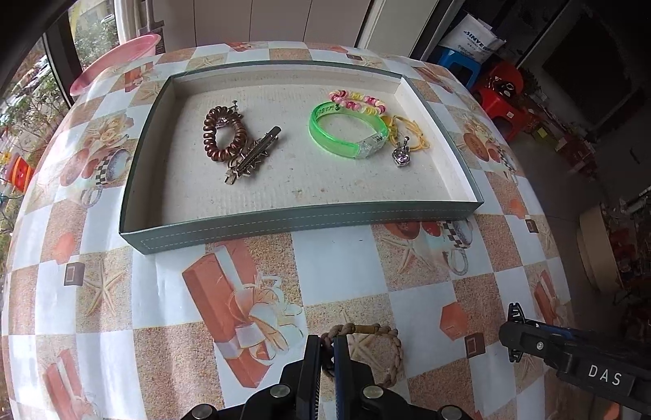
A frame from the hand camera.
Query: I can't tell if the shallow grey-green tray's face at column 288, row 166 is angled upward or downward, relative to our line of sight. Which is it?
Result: up
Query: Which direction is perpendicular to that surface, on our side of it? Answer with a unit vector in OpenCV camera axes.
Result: x=0.19, y=-0.52, z=-0.84
